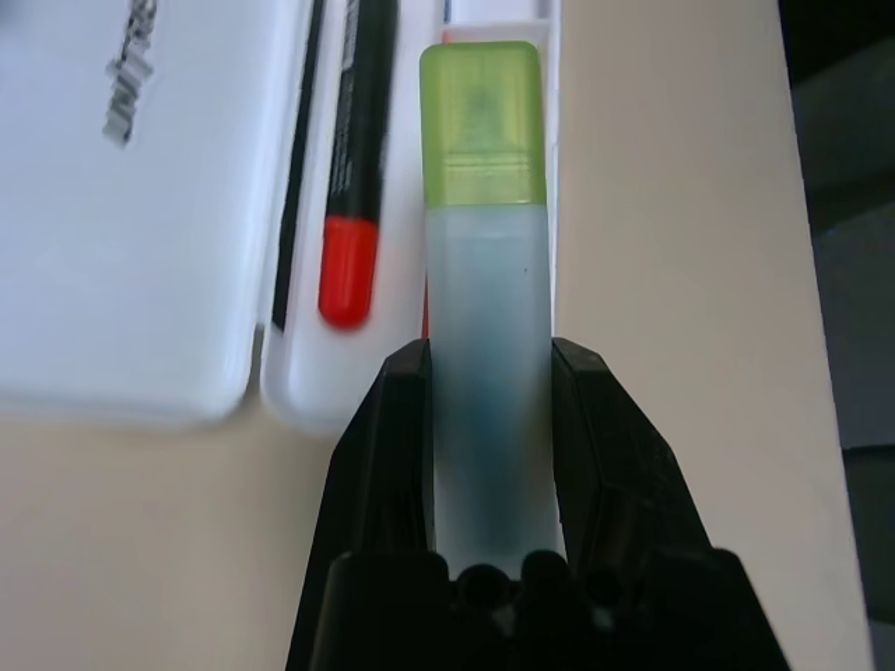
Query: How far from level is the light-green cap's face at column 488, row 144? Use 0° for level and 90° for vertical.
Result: 13 degrees
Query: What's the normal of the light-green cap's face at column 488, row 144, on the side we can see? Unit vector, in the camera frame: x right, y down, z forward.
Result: (0.01, -0.06, -1.00)
